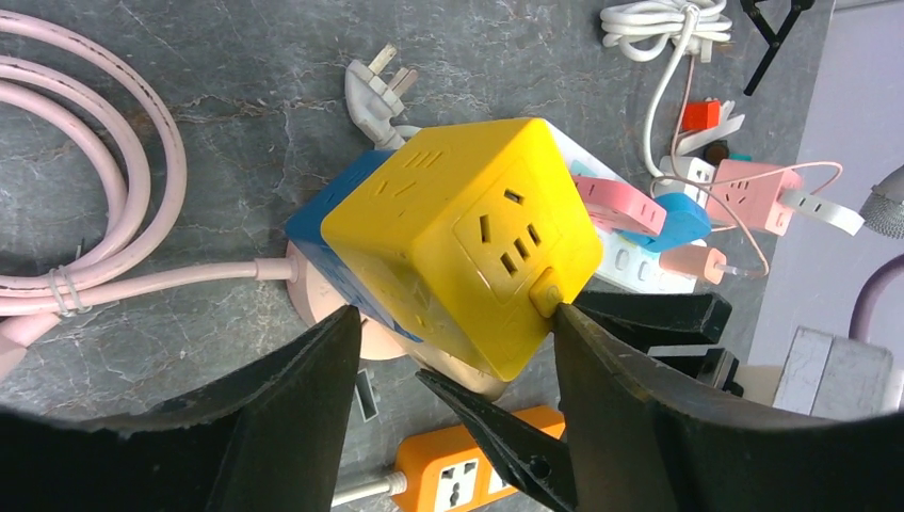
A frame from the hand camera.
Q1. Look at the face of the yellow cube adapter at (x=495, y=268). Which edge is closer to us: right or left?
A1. The left edge.

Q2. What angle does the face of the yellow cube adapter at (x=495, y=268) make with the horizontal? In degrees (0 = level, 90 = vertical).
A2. 6 degrees.

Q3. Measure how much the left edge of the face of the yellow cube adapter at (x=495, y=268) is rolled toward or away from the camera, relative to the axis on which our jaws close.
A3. Toward the camera by 35 degrees.

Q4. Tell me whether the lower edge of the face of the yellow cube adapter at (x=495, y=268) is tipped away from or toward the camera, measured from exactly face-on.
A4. Away from the camera.

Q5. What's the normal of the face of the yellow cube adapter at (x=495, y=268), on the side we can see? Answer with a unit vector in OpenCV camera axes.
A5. x=0.57, y=0.10, z=-0.82

